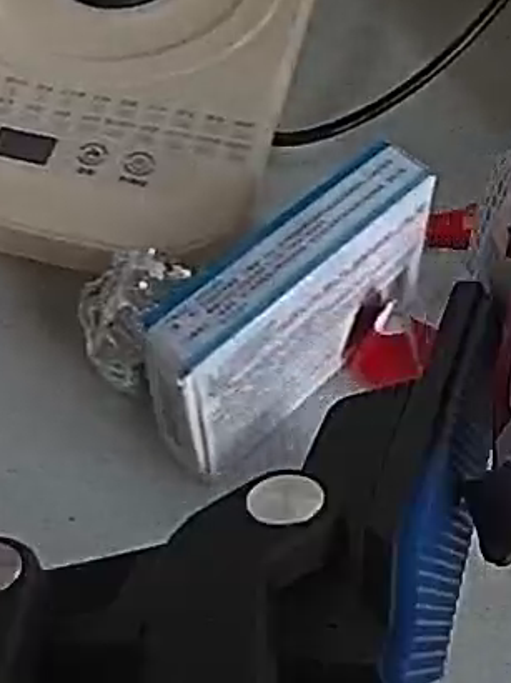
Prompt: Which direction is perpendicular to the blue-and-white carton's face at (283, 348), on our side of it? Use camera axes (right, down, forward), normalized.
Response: x=0.71, y=0.56, z=-0.43

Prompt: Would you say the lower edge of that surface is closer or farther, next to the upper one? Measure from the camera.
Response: Farther.

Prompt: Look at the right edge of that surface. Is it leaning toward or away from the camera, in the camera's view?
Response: Away.

